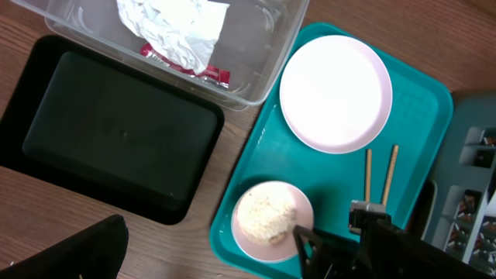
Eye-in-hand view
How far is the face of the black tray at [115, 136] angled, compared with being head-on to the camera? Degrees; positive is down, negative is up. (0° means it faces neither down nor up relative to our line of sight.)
1
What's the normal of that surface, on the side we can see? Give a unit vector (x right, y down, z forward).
[0.12, 0.03, -0.99]
